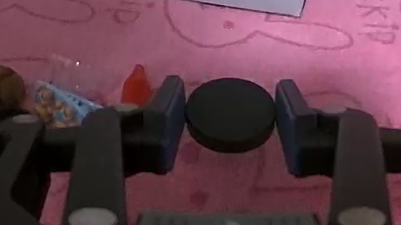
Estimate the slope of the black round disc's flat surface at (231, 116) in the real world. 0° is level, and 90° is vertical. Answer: 1 degree
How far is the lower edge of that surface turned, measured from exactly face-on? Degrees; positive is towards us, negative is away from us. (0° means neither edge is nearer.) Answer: 42
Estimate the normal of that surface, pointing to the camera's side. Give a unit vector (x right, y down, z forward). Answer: [-0.02, -0.68, -0.73]
